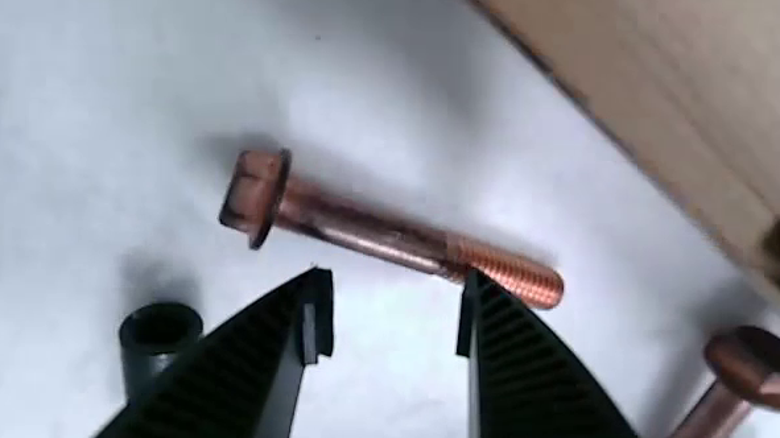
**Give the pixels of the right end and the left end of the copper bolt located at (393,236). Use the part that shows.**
(565,290) and (228,185)

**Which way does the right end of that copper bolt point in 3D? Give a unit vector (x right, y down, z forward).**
(0.92, 0.29, 0.25)

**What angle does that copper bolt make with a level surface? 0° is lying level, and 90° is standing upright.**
4 deg

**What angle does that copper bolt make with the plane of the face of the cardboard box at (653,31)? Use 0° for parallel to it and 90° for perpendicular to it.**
3 deg

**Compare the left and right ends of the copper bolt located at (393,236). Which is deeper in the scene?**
right

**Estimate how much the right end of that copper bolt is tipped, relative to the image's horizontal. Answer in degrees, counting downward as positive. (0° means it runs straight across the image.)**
17

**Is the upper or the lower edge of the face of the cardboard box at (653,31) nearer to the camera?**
upper

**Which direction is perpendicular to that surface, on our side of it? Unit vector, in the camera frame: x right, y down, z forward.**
(0.06, 0.40, -0.91)

